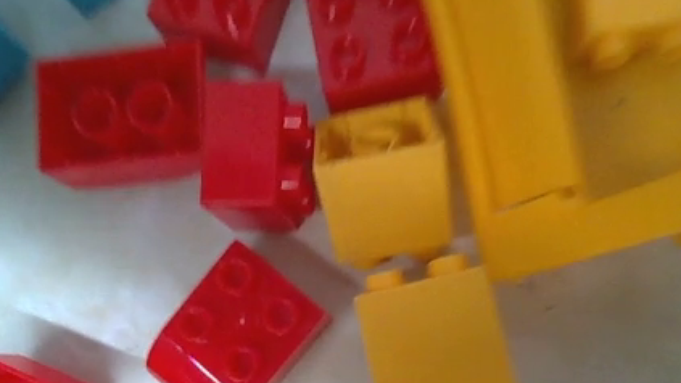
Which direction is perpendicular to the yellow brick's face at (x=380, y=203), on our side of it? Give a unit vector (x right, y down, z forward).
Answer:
x=0.03, y=0.42, z=-0.91
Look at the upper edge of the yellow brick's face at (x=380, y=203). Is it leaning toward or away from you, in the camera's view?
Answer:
toward me
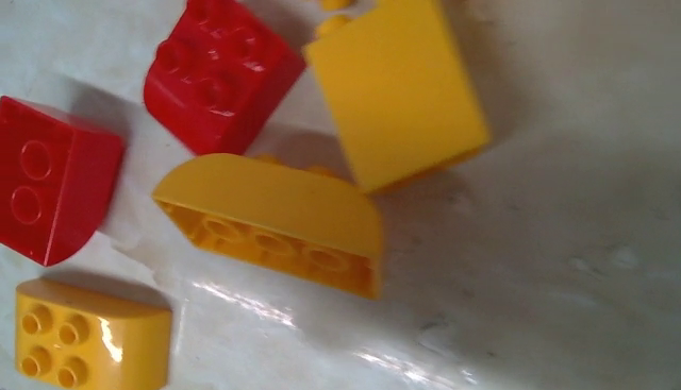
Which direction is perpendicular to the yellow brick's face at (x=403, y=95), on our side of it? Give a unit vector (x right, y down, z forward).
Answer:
x=-0.25, y=0.00, z=-0.97
